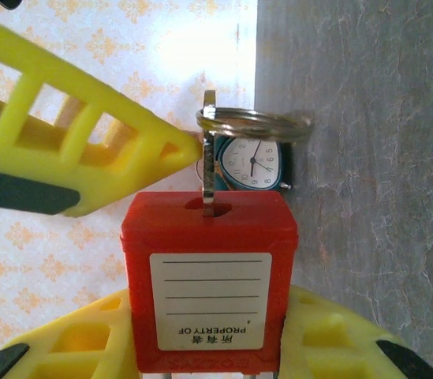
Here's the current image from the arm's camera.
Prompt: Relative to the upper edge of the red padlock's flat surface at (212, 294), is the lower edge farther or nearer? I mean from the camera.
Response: Farther.

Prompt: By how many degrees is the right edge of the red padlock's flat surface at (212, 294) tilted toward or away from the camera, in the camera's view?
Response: 0°.

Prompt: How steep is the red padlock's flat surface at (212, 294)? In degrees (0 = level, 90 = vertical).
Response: 86°.

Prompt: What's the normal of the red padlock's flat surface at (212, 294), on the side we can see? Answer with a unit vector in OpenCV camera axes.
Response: x=0.02, y=0.35, z=-0.94

